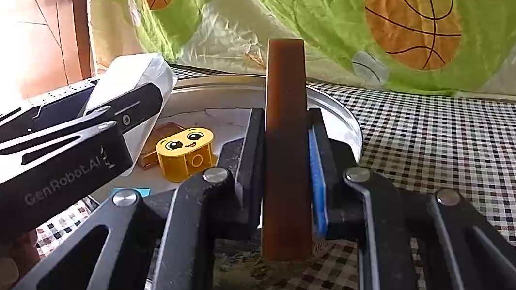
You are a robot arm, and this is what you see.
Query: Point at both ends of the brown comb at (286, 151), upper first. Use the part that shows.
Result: (287, 39) and (286, 261)
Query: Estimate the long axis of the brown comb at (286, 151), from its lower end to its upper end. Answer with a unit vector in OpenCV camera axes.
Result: (0.06, -0.92, 0.38)
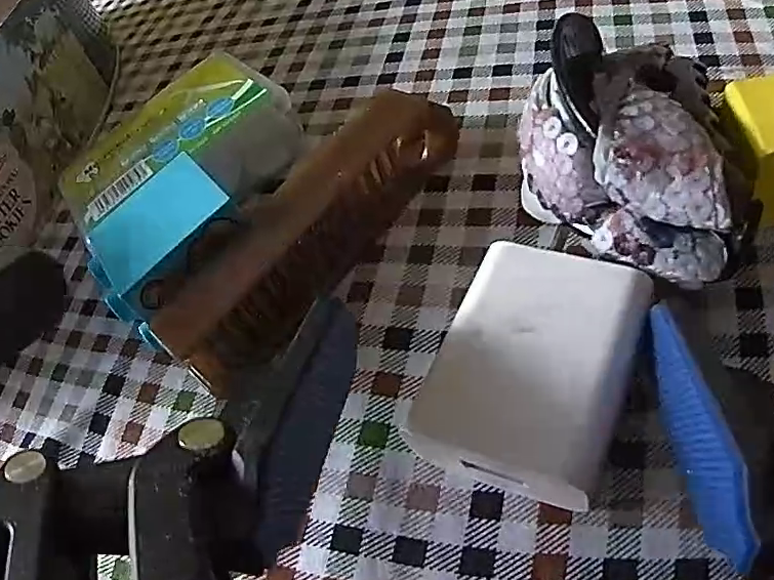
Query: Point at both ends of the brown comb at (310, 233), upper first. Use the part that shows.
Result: (437, 98) and (188, 370)
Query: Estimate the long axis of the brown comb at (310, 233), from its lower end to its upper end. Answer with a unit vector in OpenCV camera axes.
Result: (0.61, -0.75, 0.26)
